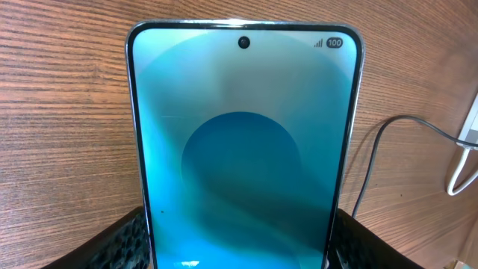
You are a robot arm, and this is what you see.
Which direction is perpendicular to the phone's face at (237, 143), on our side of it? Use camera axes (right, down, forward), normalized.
[0.01, 0.28, -0.96]
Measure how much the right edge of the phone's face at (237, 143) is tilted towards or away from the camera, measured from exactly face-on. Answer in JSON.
{"direction": "none", "degrees": 0}
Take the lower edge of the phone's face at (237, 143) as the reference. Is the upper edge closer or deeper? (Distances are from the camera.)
Closer.
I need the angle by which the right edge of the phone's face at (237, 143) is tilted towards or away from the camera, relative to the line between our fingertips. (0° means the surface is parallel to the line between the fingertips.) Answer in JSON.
{"direction": "away", "degrees": 1}
